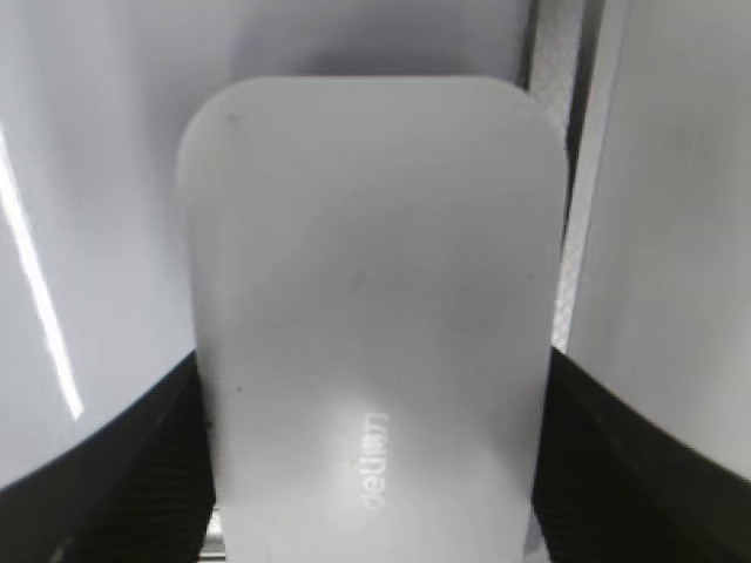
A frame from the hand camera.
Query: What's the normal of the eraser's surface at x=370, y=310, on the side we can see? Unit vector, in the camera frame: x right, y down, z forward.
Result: (0.01, 0.34, -0.94)
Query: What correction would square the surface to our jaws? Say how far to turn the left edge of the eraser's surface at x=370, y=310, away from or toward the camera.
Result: Turn it toward the camera by 1°
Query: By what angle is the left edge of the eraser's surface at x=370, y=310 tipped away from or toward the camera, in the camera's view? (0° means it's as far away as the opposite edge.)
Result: 0°
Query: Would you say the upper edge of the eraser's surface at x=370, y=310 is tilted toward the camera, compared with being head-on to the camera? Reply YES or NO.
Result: YES
